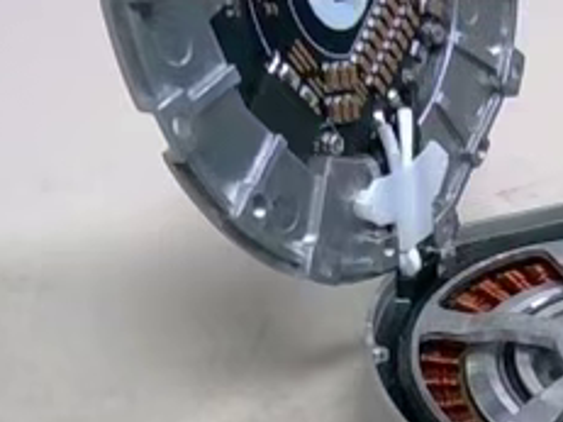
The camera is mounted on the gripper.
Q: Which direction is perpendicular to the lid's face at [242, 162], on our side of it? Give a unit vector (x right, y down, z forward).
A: [0.73, -0.04, -0.68]
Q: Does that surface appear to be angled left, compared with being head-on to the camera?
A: no
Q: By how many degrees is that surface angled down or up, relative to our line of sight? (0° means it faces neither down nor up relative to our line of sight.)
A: 6° up
